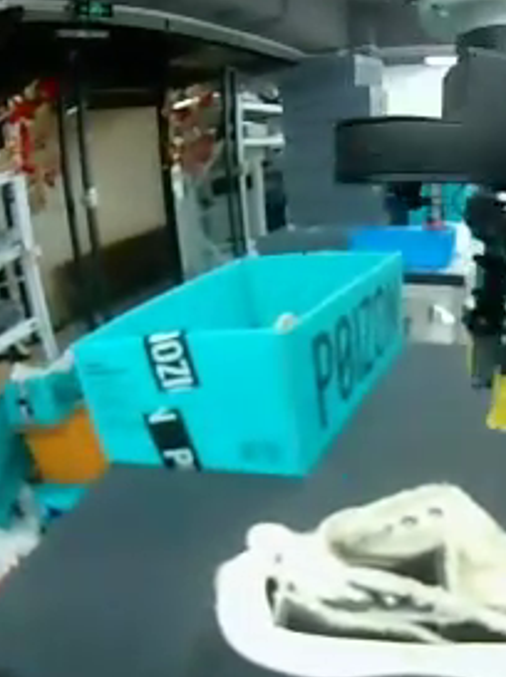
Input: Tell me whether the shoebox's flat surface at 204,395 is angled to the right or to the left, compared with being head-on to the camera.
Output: Left
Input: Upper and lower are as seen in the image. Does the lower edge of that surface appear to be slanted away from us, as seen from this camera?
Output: Yes
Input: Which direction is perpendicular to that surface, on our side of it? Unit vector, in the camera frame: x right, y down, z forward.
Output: x=-0.46, y=0.33, z=-0.83
